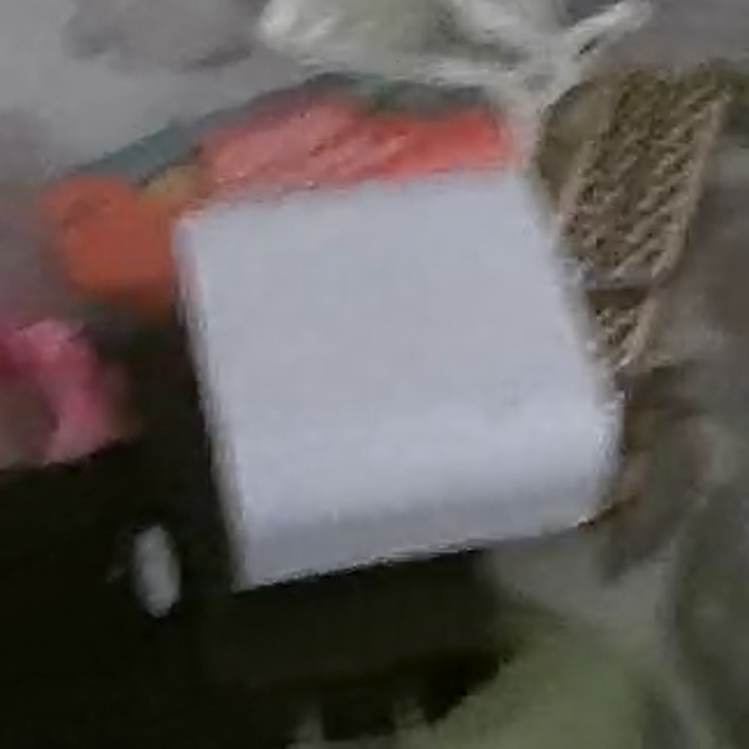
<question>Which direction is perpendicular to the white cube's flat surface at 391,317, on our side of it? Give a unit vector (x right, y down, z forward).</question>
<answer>(0.02, -0.50, -0.87)</answer>
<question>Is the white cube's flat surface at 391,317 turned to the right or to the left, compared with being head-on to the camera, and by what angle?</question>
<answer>2 deg right</answer>
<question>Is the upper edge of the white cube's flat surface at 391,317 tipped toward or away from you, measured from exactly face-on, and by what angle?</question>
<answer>32 deg away</answer>
